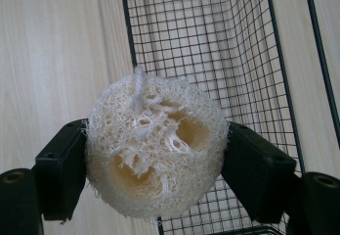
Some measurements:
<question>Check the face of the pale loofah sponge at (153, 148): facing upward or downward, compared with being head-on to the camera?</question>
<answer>Downward</answer>
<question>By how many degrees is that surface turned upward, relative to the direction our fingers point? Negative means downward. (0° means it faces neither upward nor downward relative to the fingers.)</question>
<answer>8</answer>
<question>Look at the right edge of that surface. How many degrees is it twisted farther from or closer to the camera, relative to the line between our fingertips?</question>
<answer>0°</answer>
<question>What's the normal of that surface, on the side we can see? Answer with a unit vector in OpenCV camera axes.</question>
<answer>(0.18, 0.18, -0.97)</answer>
